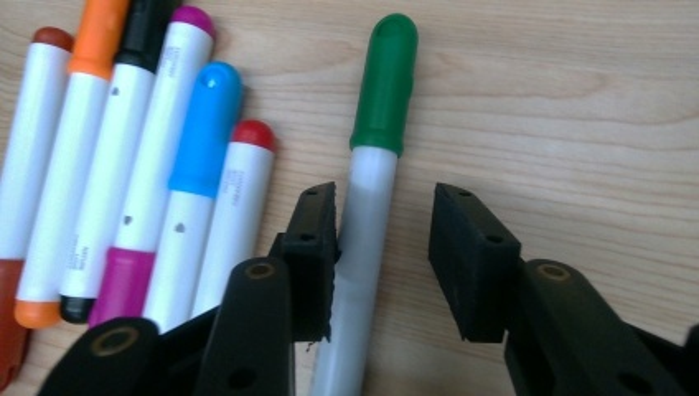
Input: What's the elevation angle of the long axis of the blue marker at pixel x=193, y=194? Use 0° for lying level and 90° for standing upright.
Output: 0 deg
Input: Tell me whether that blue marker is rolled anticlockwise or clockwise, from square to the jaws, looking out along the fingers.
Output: clockwise
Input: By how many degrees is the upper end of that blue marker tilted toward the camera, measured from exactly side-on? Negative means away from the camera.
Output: -5
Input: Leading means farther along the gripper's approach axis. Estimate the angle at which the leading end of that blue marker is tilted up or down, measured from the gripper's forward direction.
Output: up by 64 deg
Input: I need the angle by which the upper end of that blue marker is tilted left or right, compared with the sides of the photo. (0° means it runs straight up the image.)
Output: right by 12 deg
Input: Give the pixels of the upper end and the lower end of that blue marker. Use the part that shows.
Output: x=222, y=62 and x=163, y=332
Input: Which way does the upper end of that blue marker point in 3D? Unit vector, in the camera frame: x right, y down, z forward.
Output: x=0.15, y=-0.98, z=0.14
